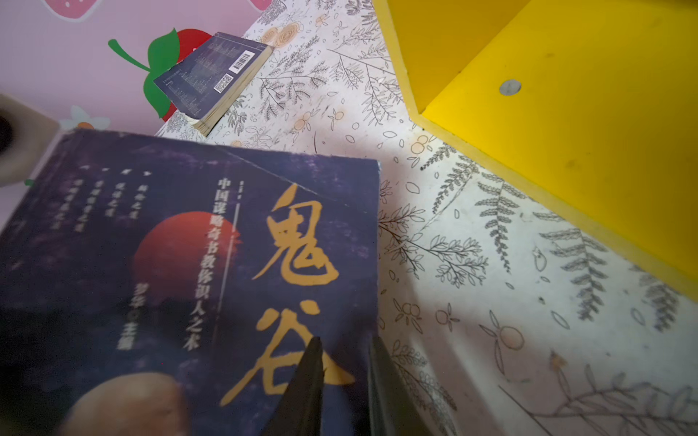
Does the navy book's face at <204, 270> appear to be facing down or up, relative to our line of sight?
Up.

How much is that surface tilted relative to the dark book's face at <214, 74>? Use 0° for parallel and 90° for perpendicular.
30 degrees.

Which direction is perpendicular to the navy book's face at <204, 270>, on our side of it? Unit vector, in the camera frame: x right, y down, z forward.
x=0.12, y=-0.33, z=-0.93

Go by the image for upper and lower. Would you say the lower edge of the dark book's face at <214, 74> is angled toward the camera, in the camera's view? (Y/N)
Y

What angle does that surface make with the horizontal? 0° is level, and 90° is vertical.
4 degrees.

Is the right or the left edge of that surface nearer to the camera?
Right.

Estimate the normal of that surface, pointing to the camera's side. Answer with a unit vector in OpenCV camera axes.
x=-0.37, y=-0.41, z=-0.83

